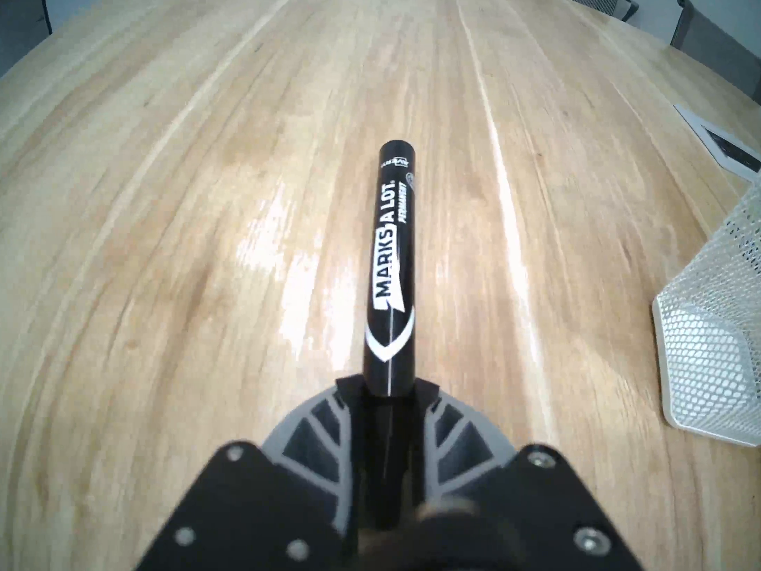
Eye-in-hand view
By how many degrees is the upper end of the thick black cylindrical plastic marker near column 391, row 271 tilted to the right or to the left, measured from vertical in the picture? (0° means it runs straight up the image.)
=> right by 2°
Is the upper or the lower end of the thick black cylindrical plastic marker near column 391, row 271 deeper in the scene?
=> upper
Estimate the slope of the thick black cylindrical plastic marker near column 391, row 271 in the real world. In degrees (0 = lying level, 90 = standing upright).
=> 3°
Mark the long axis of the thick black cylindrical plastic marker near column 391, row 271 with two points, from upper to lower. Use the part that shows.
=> column 396, row 140 and column 388, row 396
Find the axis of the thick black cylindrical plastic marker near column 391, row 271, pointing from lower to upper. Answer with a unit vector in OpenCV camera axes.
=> (0.04, -0.86, 0.50)
